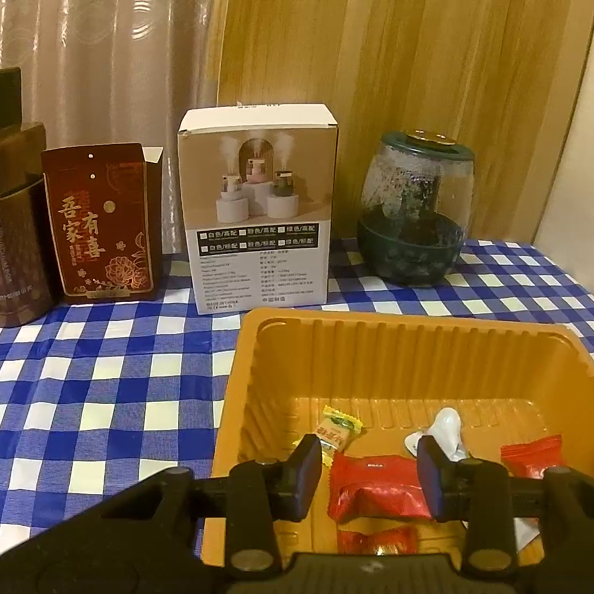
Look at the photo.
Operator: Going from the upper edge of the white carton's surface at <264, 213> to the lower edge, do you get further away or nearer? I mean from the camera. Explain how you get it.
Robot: Normal (right, down, forward): [0.13, 0.55, -0.83]
Result: further away
